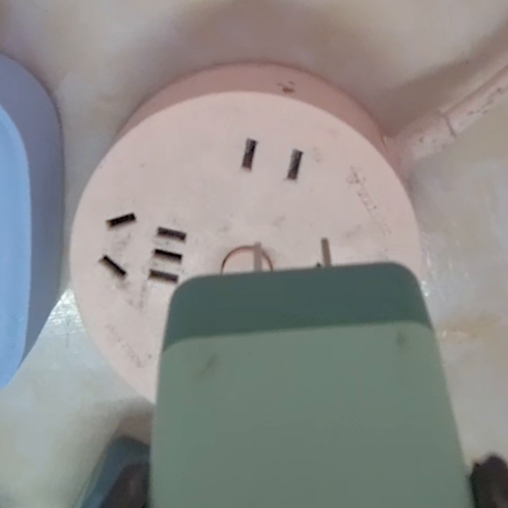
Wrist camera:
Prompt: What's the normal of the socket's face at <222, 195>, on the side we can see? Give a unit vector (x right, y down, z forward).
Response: (-0.07, 0.47, -0.88)

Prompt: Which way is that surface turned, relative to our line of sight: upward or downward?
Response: downward

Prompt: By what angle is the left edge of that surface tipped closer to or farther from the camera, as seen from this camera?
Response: farther from the camera by 7°

